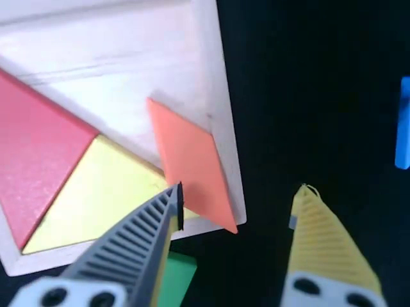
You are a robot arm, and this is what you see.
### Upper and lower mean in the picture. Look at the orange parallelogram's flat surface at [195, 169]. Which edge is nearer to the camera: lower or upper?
The upper edge.

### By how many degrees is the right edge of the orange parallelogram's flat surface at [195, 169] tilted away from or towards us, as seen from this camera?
2° away from us.

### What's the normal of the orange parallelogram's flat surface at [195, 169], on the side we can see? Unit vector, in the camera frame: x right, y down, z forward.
x=0.07, y=0.18, z=-0.98

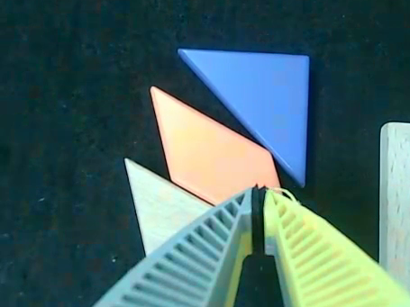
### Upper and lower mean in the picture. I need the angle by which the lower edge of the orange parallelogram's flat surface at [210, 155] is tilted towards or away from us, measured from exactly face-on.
6° towards us.

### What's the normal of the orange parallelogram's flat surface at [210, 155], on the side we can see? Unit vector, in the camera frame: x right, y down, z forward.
x=-0.17, y=-0.10, z=-0.98

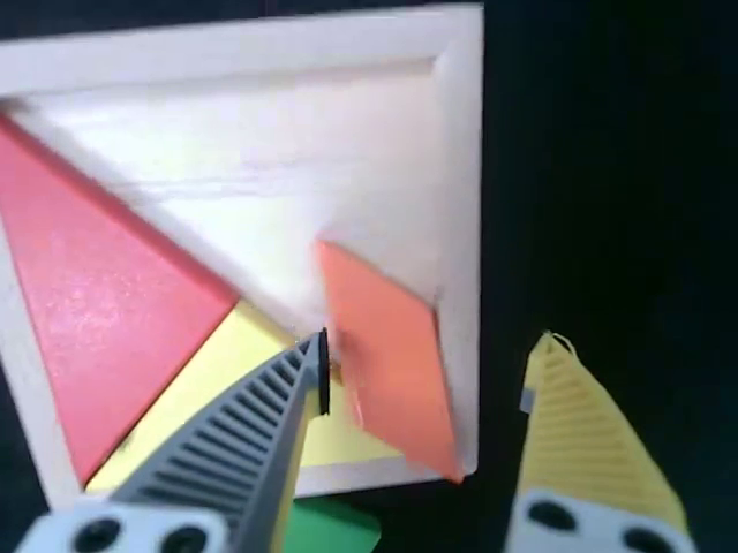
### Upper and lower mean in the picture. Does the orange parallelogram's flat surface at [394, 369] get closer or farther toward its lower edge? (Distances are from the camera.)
Farther.

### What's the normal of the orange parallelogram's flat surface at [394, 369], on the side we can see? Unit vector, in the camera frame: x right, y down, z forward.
x=0.06, y=0.28, z=-0.96

